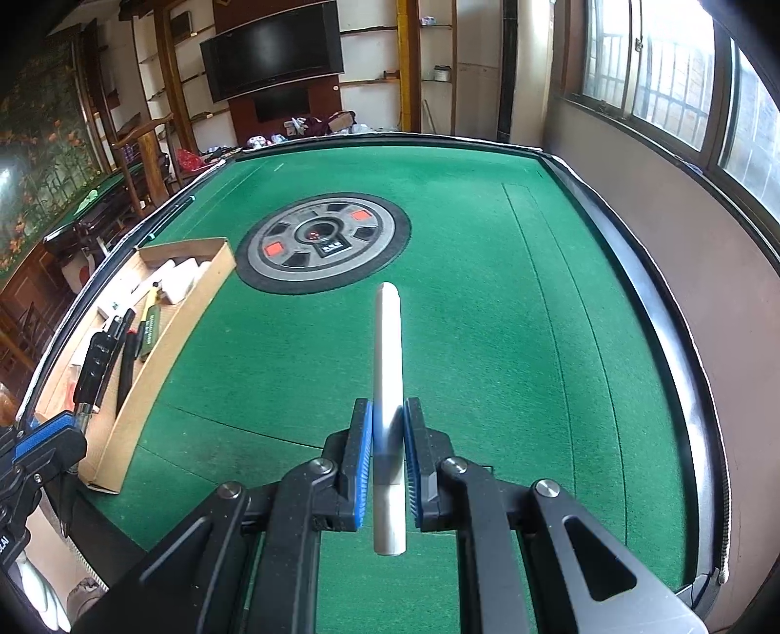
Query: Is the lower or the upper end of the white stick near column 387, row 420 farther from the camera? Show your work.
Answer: Ends: lower column 387, row 555; upper column 387, row 282
Axis, upper to lower (right, down, forward): [0.01, 0.83, -0.55]
Result: the upper end
